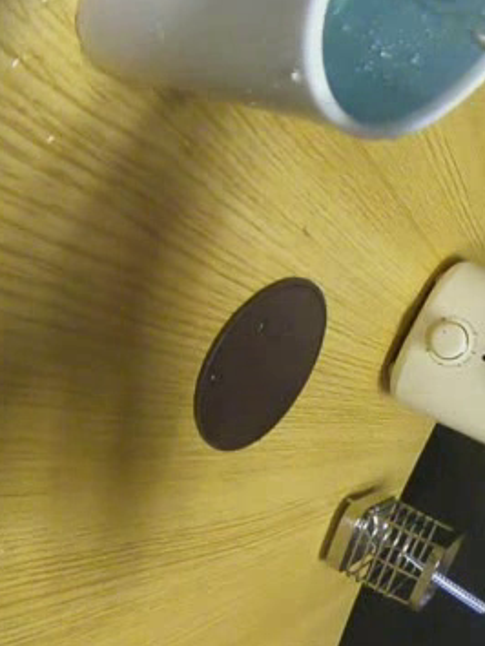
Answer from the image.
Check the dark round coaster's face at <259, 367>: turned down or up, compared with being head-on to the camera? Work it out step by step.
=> Normal (right, down, forward): [0.72, 0.38, -0.57]
Result: Down
